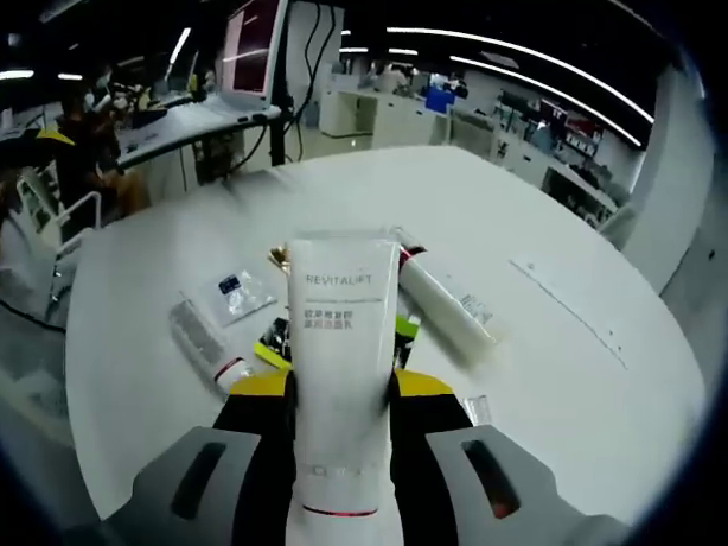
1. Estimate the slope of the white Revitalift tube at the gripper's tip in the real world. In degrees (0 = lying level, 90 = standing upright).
42°.
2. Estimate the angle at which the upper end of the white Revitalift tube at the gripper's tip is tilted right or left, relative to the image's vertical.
Right by 2°.
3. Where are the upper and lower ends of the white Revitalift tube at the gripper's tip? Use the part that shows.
<348, 232> and <339, 521>
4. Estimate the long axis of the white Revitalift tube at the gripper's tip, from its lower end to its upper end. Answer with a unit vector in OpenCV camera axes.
(0.02, -1.00, 0.07)
